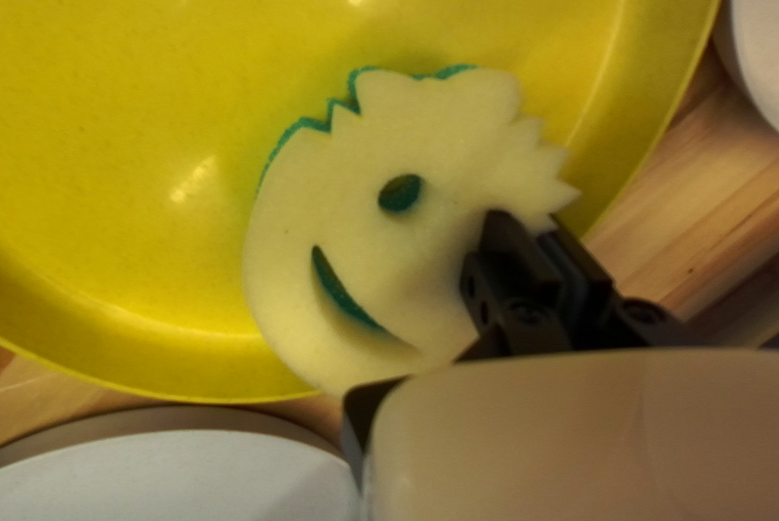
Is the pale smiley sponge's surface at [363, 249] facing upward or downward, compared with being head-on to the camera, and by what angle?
20 deg downward
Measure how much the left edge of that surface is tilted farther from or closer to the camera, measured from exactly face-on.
7 deg closer to the camera
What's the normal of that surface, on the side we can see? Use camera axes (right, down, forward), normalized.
(0.16, 0.36, -0.92)
